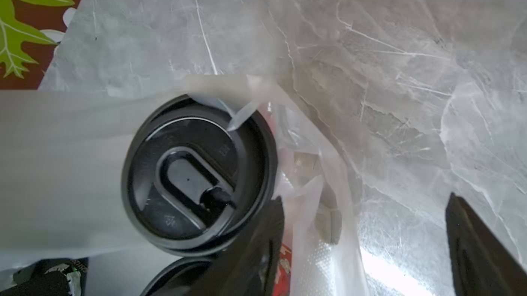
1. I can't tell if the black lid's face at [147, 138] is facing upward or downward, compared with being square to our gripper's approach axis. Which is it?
up
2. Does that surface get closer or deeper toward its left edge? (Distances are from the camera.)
deeper
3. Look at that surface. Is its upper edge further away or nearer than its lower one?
nearer
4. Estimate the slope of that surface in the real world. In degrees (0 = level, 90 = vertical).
8°
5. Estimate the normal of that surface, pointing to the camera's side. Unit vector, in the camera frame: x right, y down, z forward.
[-0.45, 0.18, -0.88]
